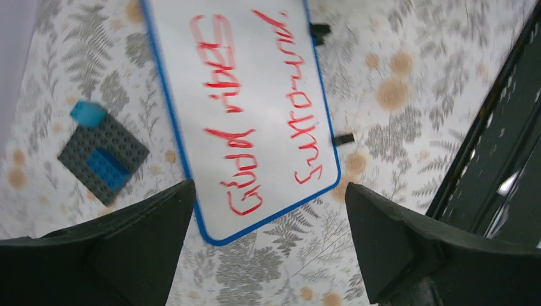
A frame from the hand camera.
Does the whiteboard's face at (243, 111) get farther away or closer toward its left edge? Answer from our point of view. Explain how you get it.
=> Normal (right, down, forward): [0.63, -0.07, -0.77]
Result: closer
